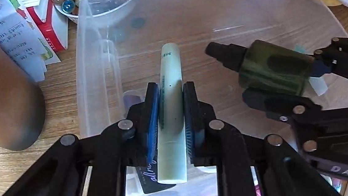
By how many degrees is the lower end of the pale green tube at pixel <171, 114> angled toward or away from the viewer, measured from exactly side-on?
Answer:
toward by 18°
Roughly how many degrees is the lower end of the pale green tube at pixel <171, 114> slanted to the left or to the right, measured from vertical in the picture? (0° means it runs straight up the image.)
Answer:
right by 1°
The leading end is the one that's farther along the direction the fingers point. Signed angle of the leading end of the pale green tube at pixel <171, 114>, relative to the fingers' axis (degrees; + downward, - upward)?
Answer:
-37
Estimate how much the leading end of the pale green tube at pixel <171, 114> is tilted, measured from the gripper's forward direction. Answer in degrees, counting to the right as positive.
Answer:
-1
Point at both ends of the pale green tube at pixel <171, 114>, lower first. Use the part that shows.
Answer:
<172, 184> and <170, 42>
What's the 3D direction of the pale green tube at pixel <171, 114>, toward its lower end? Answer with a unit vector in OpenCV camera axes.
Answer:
[0.02, 0.94, -0.35]
